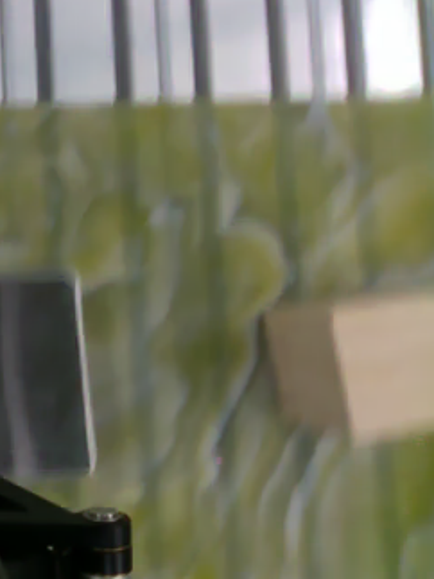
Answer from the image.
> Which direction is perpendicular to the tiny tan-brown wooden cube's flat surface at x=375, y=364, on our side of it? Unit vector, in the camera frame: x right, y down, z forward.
x=0.41, y=0.00, z=-0.91
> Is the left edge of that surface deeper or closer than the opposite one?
closer
